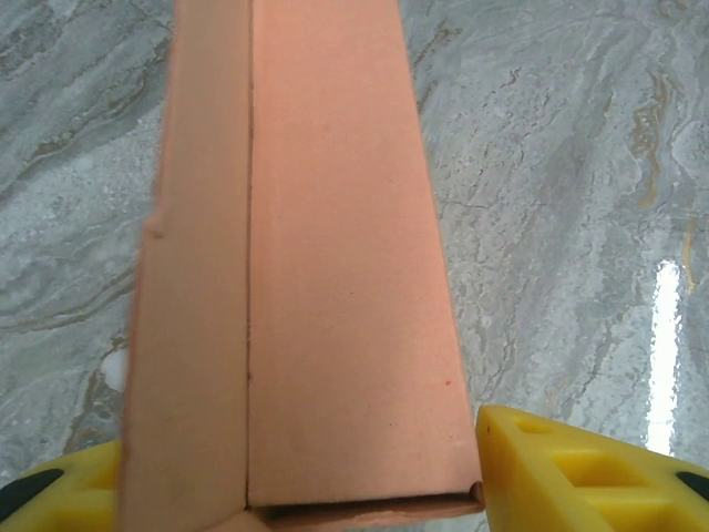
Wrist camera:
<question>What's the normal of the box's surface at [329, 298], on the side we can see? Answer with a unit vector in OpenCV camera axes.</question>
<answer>[-0.03, -0.37, -0.93]</answer>
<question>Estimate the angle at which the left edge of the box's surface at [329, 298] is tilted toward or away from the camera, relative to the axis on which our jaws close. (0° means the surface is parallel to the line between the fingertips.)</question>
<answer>0°</answer>
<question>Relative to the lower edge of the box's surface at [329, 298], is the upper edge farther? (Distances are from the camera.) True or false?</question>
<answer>true</answer>
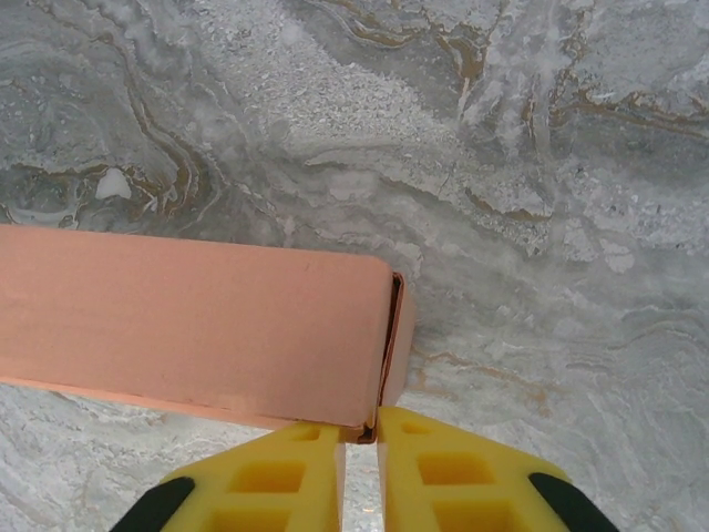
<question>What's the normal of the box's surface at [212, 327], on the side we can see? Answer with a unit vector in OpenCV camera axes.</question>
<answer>[-0.20, -0.35, -0.92]</answer>
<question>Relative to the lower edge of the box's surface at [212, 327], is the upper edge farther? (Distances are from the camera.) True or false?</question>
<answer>true</answer>
